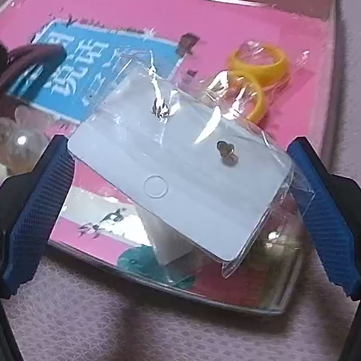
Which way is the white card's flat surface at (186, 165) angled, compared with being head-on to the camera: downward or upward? up
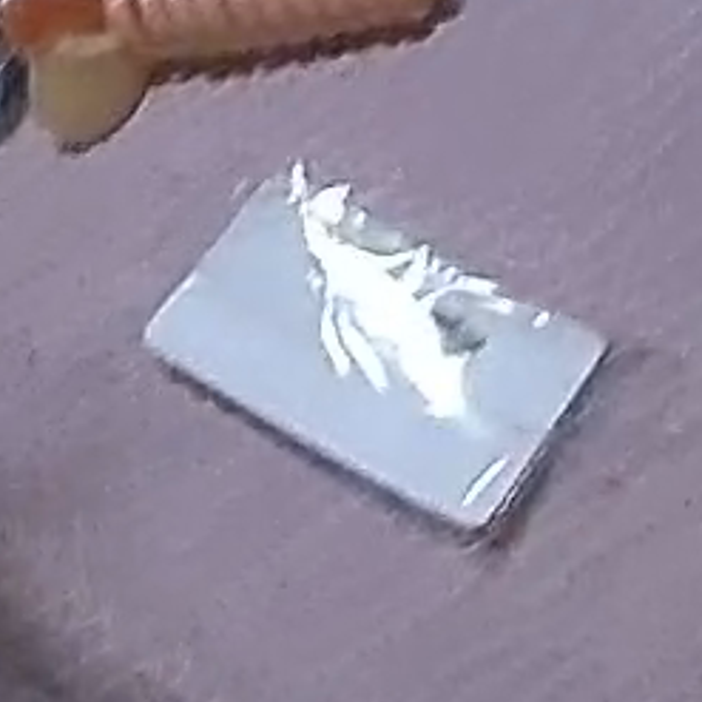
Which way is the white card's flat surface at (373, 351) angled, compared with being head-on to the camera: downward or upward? up
